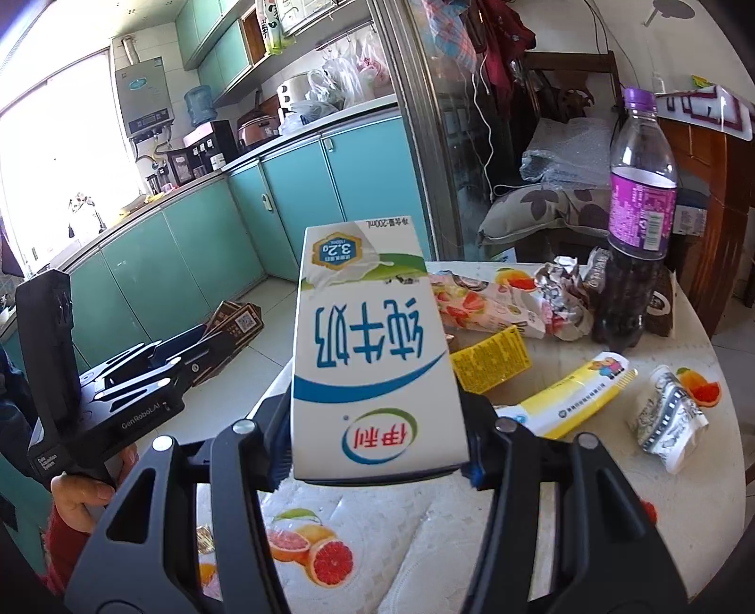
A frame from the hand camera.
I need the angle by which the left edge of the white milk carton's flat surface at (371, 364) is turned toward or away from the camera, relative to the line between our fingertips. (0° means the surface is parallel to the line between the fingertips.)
4° away
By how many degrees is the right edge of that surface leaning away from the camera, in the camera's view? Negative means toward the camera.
-5
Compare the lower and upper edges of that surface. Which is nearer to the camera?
lower
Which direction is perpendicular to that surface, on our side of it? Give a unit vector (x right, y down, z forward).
(-0.06, -0.55, -0.83)
